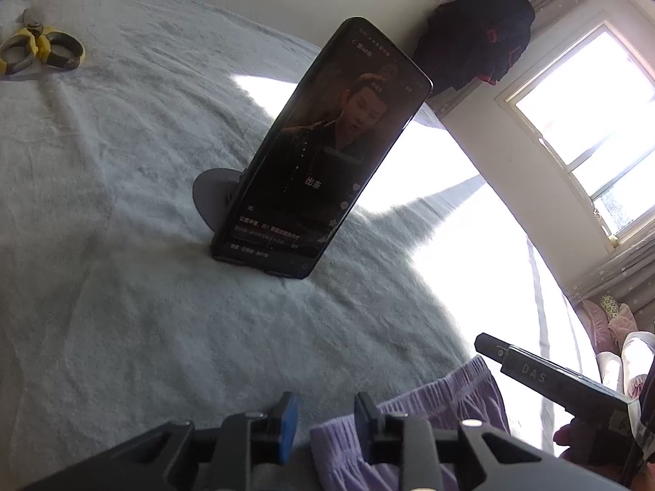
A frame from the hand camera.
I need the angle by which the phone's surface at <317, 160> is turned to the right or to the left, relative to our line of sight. To the right by 27 deg
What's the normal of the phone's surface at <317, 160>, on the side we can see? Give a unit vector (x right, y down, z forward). [0.46, 0.49, -0.74]
